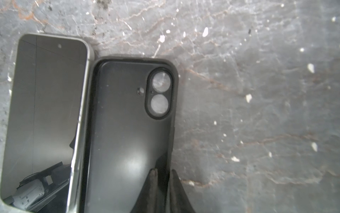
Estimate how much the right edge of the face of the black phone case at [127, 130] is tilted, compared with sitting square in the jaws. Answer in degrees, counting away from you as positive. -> -5
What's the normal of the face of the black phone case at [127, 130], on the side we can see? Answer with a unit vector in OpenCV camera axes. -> (-0.03, -0.02, -1.00)
